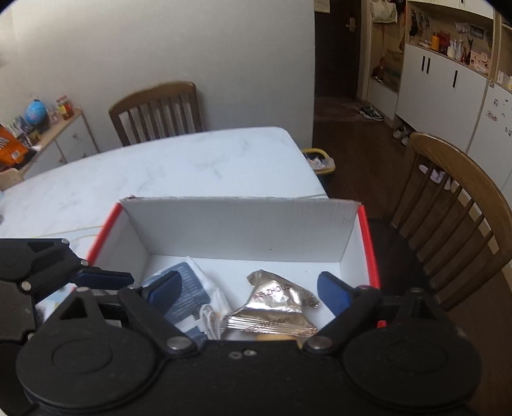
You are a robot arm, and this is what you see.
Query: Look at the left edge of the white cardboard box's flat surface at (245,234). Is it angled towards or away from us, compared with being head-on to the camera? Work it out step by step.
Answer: Normal (right, down, forward): x=-0.09, y=0.68, z=-0.73
Result: away from us
